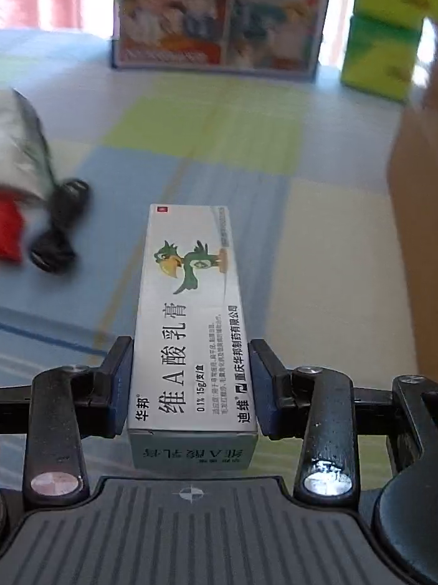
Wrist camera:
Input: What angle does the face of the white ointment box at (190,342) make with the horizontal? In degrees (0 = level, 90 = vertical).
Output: 5 degrees
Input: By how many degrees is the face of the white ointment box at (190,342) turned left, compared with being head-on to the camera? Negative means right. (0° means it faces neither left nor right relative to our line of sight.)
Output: 0
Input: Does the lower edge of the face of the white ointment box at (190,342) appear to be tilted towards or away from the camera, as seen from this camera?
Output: towards
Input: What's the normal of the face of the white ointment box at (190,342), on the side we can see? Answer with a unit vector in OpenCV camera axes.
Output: (0.04, -0.64, -0.77)
